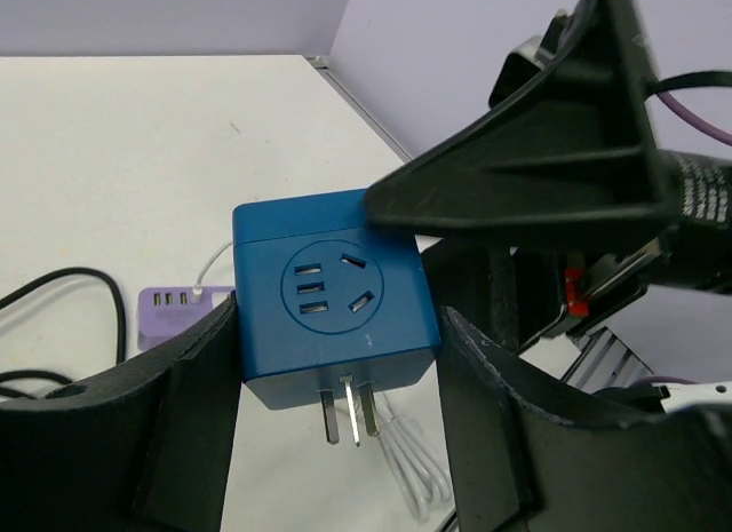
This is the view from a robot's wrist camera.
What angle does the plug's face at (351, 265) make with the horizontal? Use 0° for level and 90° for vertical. 25 degrees
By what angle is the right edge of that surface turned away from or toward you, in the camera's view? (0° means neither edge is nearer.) 0 degrees
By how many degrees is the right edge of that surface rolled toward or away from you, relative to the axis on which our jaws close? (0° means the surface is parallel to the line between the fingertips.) 2 degrees away from me
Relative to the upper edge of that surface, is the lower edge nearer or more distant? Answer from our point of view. Nearer
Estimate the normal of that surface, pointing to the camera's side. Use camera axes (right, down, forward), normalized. x=0.03, y=-0.46, z=-0.89
